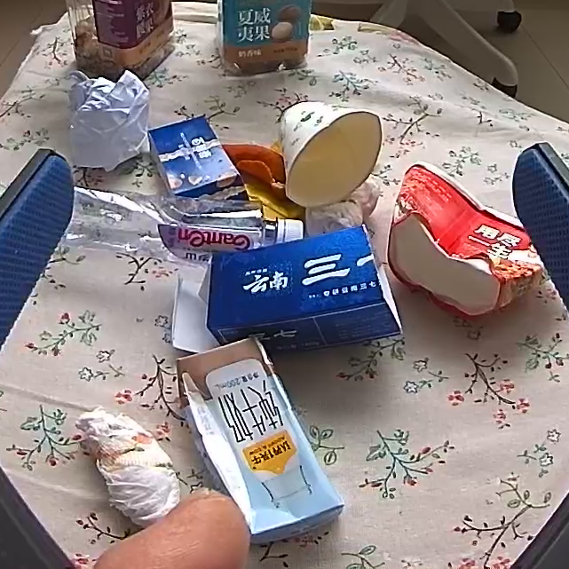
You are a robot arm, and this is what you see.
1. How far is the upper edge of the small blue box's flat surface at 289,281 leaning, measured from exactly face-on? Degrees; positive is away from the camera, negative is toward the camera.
29
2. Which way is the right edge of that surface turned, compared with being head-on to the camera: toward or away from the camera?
toward
